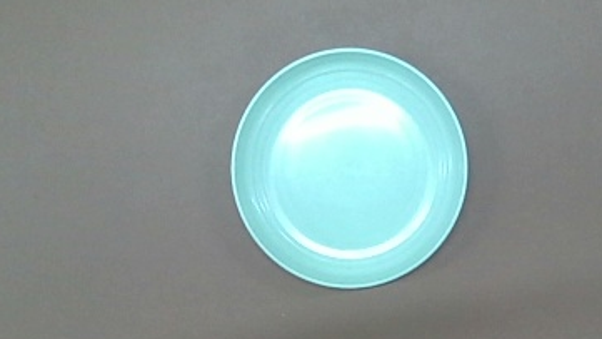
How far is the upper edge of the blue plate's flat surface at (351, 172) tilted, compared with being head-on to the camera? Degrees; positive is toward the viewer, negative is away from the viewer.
-1

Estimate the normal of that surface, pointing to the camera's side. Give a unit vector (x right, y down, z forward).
(-0.09, -0.02, -1.00)

